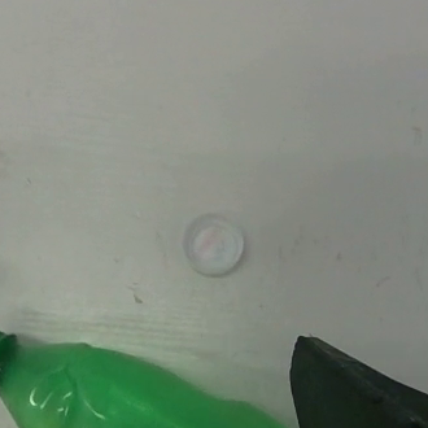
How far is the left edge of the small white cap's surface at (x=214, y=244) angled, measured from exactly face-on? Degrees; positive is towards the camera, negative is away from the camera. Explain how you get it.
Normal (right, down, forward): x=-0.03, y=-0.26, z=-0.97
Result: -2
